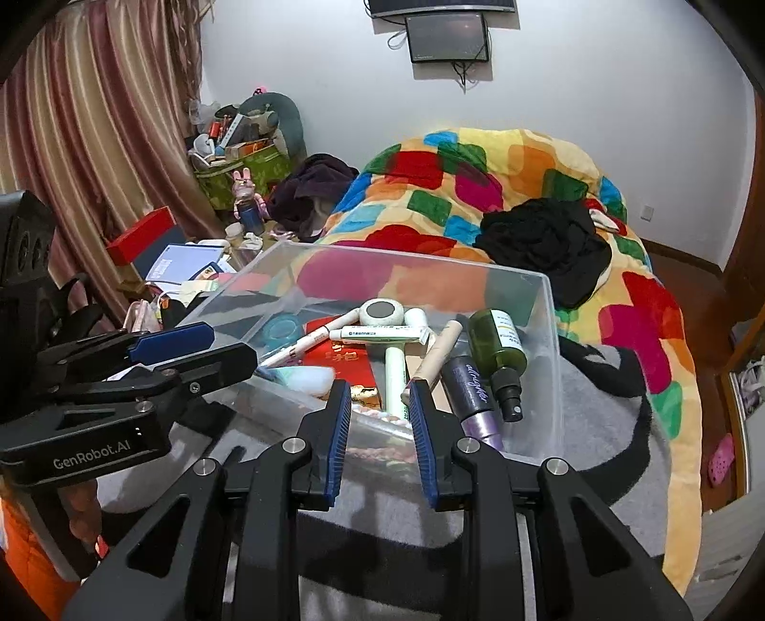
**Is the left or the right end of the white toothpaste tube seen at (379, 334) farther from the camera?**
Left

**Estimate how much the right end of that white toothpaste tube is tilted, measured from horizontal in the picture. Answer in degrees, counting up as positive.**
1

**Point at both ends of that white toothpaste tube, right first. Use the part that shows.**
(429, 334) and (329, 335)

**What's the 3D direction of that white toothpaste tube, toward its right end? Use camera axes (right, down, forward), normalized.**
(0.99, -0.02, -0.16)

